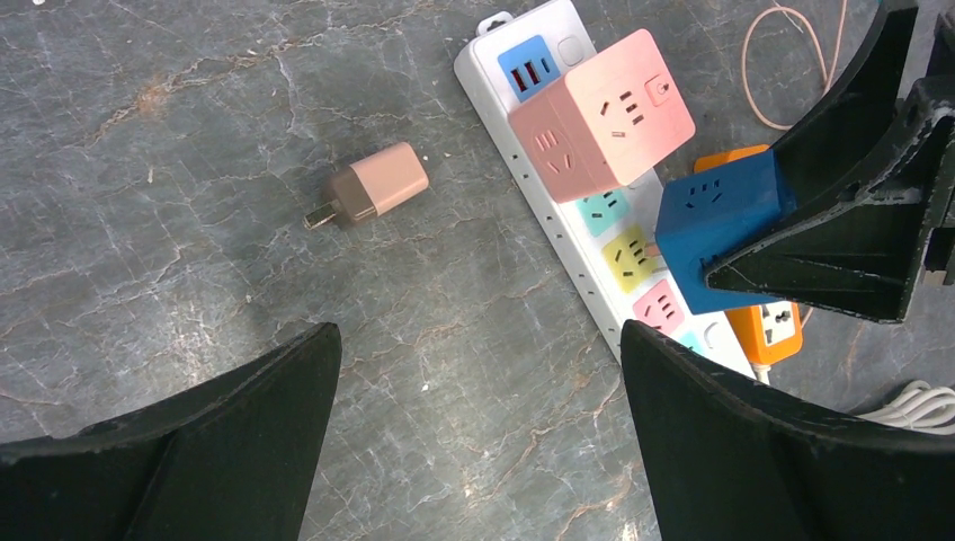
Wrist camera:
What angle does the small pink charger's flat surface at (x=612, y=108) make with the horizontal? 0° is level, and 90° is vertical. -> 1°
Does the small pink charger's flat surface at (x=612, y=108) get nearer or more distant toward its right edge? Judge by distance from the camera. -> more distant
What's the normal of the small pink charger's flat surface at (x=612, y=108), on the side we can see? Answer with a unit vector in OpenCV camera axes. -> x=0.39, y=0.01, z=-0.92
